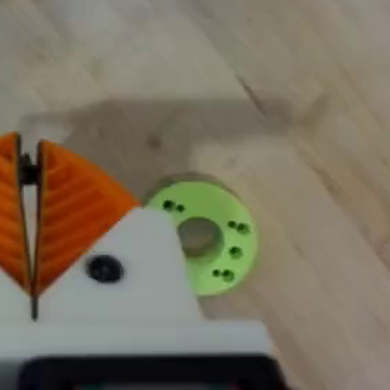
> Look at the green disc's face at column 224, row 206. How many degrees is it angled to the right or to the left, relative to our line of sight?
13 degrees right
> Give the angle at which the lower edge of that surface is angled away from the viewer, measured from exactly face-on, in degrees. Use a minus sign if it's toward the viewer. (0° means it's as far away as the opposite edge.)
10
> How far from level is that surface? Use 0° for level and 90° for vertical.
1 degree
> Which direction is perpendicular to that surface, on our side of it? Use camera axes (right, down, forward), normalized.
x=0.18, y=0.14, z=-0.97
